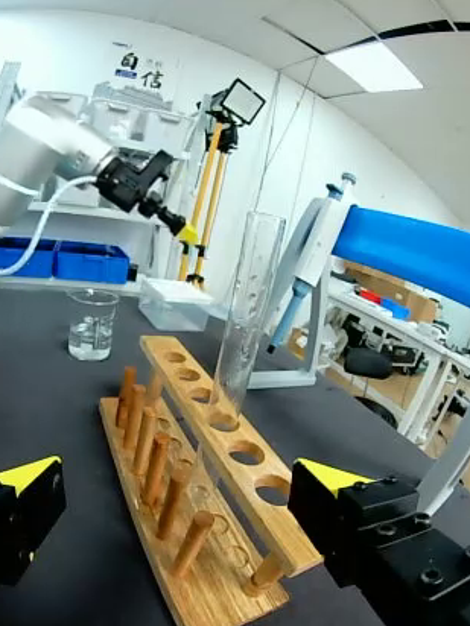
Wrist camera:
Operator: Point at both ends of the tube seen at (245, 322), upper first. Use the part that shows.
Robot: (267, 214) and (218, 429)
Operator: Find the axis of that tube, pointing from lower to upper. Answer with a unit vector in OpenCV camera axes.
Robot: [0.20, -0.93, -0.32]
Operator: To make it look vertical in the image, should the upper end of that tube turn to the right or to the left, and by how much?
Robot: Turn it to the left by 13°
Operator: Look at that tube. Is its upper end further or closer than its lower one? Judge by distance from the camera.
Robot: Closer
